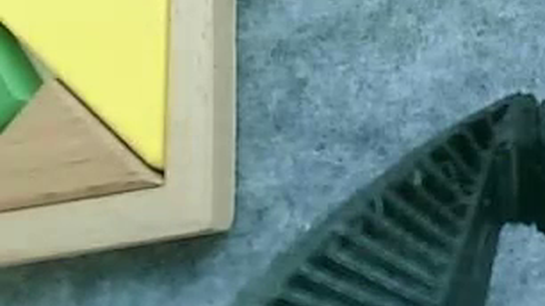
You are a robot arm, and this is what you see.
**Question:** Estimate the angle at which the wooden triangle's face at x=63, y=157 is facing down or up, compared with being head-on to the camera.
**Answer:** 7 deg up.

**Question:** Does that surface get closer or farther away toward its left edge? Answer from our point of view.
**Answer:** Farther away.

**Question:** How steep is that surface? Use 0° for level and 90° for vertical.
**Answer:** 2 deg.

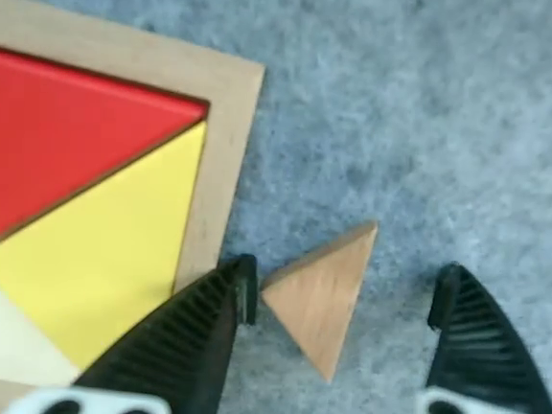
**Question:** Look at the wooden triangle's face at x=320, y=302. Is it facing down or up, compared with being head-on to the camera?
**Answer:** Down.

